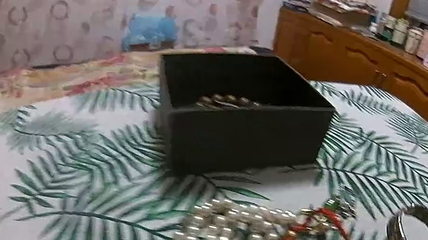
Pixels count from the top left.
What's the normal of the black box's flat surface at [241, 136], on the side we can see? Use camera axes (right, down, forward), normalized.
x=0.21, y=0.53, z=-0.82
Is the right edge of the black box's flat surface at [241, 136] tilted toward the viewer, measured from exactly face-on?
no
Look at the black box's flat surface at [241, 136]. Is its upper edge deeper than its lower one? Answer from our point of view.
no
